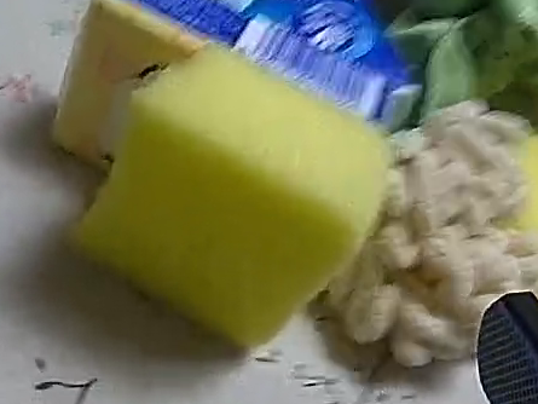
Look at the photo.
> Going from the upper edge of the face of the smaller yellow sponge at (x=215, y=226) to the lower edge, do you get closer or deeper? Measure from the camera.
Deeper
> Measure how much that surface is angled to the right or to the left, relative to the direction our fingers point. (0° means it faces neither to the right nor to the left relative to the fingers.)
29 degrees left
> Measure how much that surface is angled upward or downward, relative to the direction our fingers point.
21 degrees down
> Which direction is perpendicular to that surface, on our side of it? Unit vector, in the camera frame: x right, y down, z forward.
[-0.39, 0.62, -0.68]
